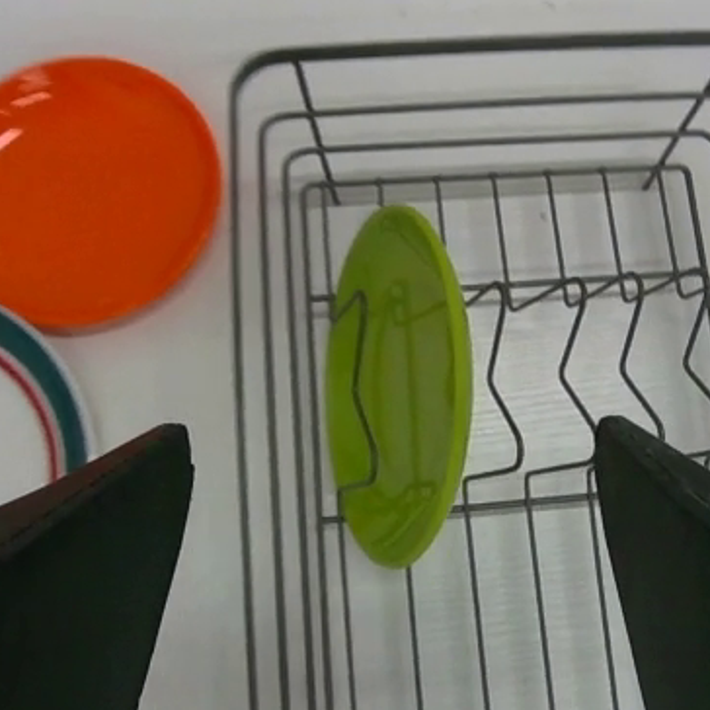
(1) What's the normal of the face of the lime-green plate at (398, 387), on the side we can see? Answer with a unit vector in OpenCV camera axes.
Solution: [-0.93, -0.01, -0.38]
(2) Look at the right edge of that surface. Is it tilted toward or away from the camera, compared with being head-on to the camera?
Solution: Toward the camera
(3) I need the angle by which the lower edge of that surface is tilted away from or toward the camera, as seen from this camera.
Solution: Away from the camera by 2°
